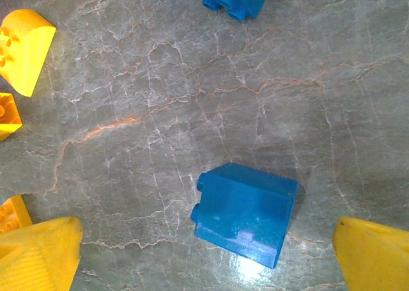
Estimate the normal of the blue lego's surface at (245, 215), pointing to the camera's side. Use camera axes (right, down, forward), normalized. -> (-0.43, 0.08, -0.90)
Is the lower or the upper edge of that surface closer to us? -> Upper.
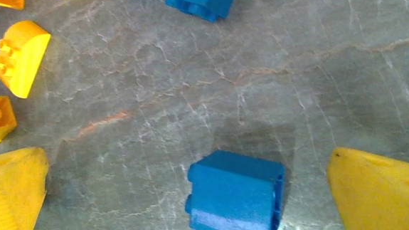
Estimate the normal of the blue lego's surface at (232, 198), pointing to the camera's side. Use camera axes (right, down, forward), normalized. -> (-0.41, 0.10, -0.91)
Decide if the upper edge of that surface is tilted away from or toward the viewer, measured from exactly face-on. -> Toward.
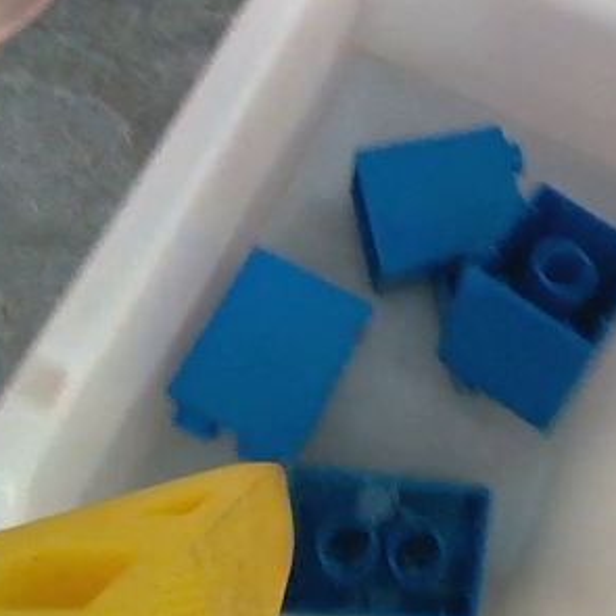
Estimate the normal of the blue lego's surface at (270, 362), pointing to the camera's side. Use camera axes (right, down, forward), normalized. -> (-0.06, -0.10, -0.99)
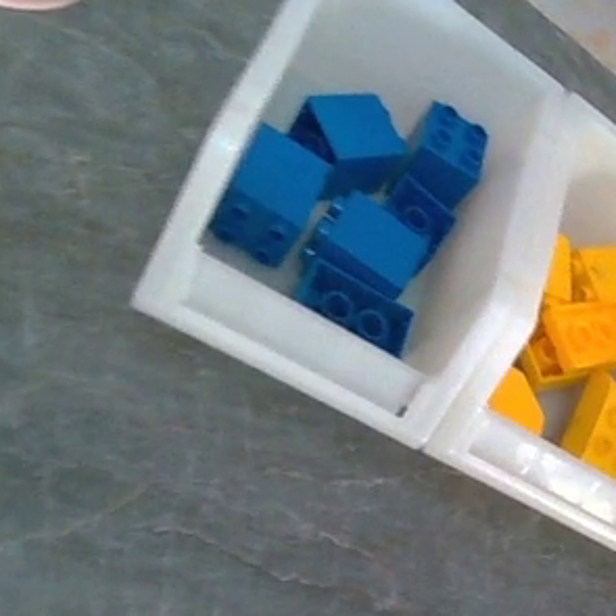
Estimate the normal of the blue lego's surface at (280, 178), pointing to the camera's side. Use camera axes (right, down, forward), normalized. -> (0.34, -0.46, -0.82)
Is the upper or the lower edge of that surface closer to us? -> Lower.
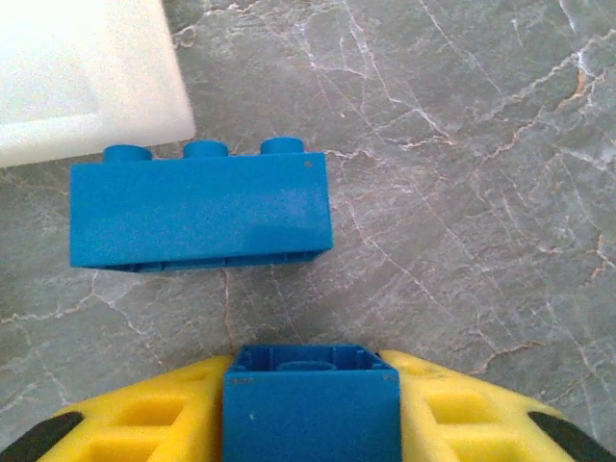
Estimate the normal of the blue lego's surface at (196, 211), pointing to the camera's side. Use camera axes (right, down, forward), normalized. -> (0.09, -0.15, -0.99)
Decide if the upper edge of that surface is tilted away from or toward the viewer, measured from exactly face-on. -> Away.
